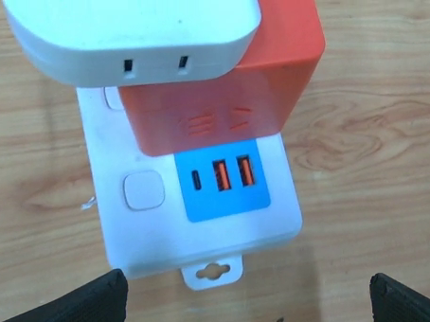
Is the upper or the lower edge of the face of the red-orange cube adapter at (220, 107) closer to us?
upper

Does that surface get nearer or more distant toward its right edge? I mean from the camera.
more distant

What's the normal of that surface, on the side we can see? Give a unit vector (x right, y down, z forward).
(0.21, 0.93, -0.29)

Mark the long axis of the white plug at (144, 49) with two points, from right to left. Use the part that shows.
(260, 47) and (14, 52)

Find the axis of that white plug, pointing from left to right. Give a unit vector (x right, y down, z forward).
(0.96, -0.11, 0.26)

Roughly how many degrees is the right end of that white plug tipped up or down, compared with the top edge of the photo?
1° up

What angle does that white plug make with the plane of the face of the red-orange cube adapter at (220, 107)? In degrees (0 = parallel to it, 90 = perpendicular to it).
2°

